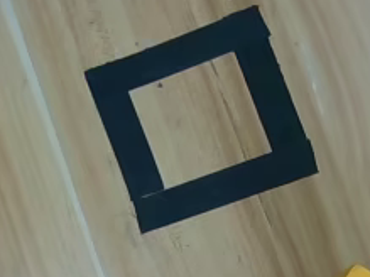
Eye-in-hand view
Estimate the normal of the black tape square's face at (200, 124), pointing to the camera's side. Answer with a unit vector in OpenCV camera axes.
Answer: x=0.04, y=-0.39, z=-0.92
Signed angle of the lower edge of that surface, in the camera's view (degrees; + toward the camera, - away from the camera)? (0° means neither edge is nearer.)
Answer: 24
